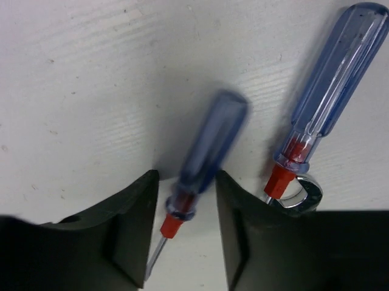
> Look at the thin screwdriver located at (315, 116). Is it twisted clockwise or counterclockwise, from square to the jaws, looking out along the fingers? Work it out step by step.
Ends: upper (376, 3); lower (268, 203)
Axis, lower to upper (right, down, forward): x=0.27, y=-0.86, z=-0.43
Fingers: x=0.00, y=-0.77, z=0.64
Result: Clockwise
